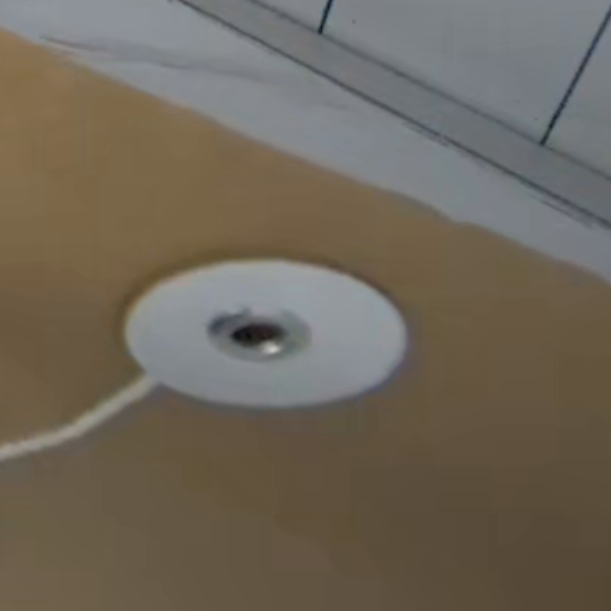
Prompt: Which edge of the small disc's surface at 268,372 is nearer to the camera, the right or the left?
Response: left

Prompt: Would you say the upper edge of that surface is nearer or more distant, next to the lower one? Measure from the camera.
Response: nearer

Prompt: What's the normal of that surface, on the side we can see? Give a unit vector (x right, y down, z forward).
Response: [0.24, 0.82, -0.52]

